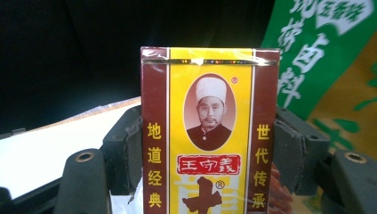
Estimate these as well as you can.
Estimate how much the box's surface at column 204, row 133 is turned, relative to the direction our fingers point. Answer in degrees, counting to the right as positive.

1

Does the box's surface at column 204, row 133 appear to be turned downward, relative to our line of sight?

Yes

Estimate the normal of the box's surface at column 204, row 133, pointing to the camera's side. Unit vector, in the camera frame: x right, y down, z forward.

[0.02, 0.13, -0.99]

